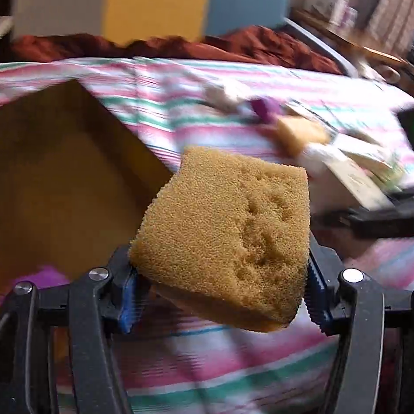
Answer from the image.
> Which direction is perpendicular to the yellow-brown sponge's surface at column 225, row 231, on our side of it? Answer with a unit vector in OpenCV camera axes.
[0.05, -0.48, -0.88]
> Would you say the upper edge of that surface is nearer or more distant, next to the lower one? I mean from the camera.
More distant.
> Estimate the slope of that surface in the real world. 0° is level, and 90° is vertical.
9°.
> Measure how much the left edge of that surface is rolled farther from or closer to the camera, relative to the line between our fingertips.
Closer by 5°.
